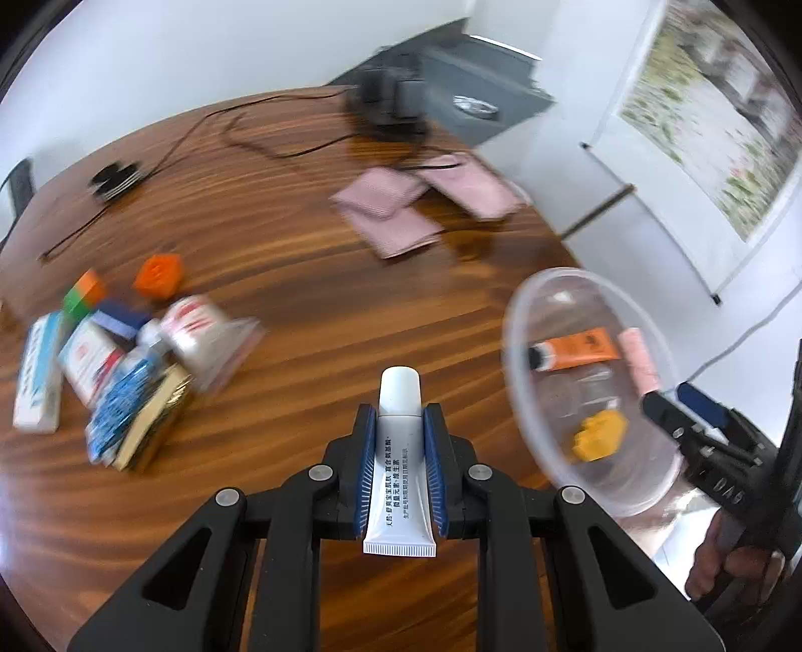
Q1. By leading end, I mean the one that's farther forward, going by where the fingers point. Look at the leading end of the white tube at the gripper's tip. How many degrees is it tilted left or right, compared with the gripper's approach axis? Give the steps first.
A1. Ends: upper (400, 366); lower (400, 558)
Axis, lower to upper (right, down, forward): [0.00, -0.67, 0.74]
Fingers: [-0.03, -0.23, 0.97]
Result: 1° right.

